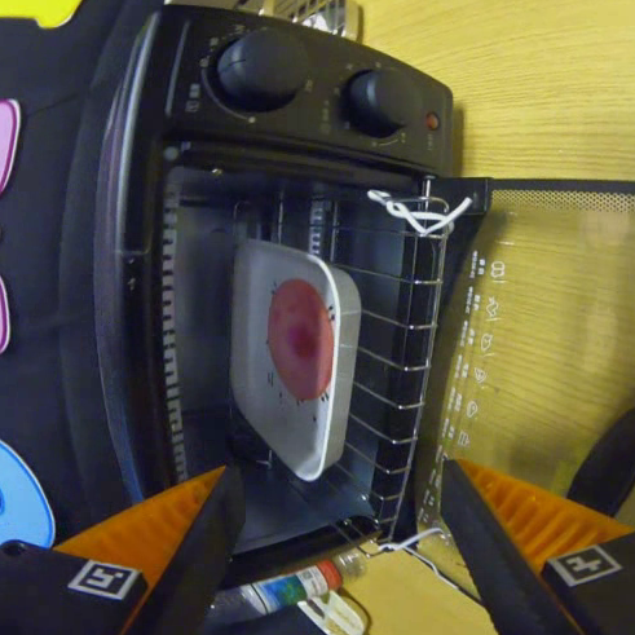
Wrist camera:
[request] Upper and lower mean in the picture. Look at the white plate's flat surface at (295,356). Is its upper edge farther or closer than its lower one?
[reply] closer
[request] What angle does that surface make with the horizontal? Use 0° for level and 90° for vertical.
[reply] 3 deg
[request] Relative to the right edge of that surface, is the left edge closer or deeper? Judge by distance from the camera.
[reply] deeper
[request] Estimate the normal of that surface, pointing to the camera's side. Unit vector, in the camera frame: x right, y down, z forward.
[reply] x=-0.85, y=0.07, z=-0.52
